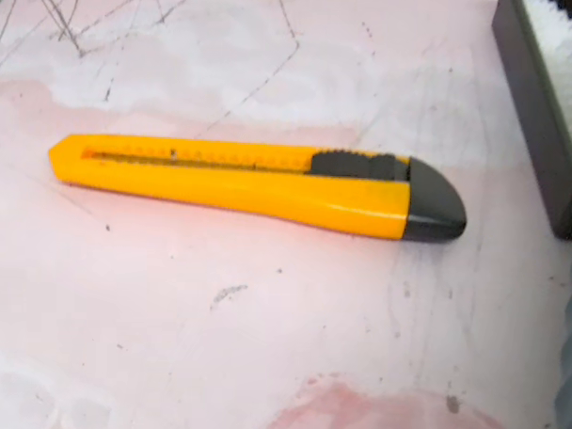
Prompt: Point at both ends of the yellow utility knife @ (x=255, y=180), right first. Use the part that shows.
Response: (x=469, y=211) and (x=50, y=150)

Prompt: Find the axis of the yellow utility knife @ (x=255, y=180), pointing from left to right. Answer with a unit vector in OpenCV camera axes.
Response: x=0.97, y=0.17, z=-0.16

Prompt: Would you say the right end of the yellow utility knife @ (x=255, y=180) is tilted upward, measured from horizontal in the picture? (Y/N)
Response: N

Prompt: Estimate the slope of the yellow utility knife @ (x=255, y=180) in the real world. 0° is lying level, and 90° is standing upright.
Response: 2 degrees.

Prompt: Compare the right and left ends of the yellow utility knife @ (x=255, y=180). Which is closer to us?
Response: The right end.

